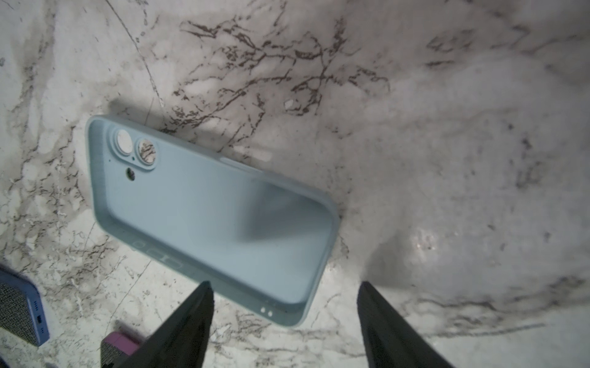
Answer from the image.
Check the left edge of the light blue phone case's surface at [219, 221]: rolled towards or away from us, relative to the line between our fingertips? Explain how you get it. Normal (right, down, forward): [-0.24, 0.25, -0.94]
Line between the fingertips: [1.00, 0.00, 0.05]
Result: away
